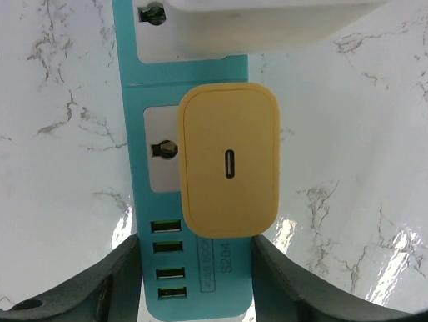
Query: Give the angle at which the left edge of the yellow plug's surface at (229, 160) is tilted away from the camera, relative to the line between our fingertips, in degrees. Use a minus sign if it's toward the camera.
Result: -1
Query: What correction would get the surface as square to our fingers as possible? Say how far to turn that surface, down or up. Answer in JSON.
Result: {"turn": "down", "degrees": 33}
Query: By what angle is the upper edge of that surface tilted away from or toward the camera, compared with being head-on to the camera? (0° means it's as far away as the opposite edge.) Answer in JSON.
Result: {"direction": "toward", "degrees": 10}
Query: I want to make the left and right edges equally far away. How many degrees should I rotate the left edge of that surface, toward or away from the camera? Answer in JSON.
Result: {"turn": "away", "degrees": 6}
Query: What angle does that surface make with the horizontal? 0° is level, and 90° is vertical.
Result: 2°.
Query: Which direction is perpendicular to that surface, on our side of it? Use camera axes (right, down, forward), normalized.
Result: [0.06, 0.18, -0.98]
